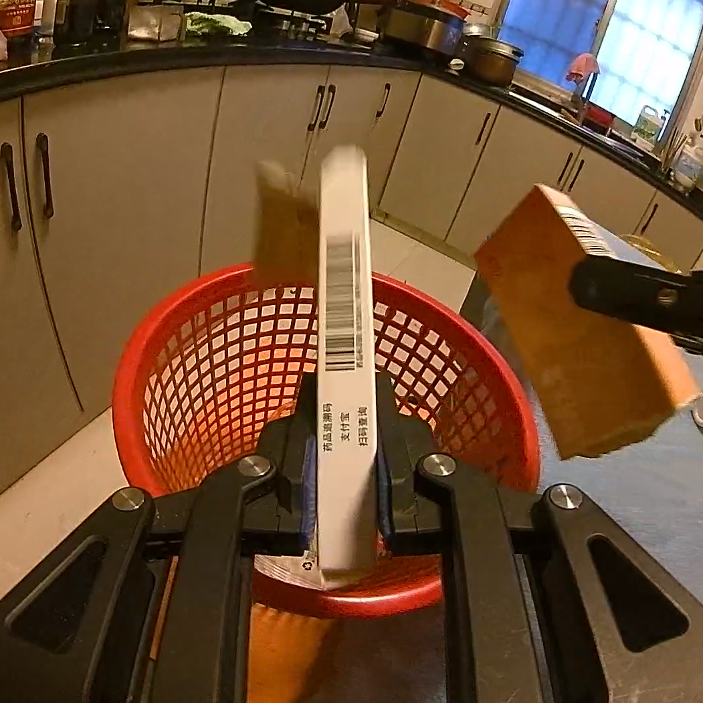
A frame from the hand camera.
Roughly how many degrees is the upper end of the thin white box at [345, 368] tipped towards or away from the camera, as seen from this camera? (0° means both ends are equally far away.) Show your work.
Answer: Ends: upper [344, 148]; lower [347, 585]
Axis, lower to upper (right, down, forward): x=-0.01, y=-0.99, z=0.12
Result: 6° away from the camera
